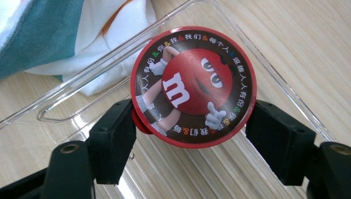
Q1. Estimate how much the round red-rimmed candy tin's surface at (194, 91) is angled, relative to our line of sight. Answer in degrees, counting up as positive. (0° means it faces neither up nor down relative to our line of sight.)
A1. 10

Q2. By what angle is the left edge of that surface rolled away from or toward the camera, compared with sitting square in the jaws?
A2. away by 2 deg

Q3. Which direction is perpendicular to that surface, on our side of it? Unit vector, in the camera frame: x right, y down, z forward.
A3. [-0.02, -0.13, -0.99]

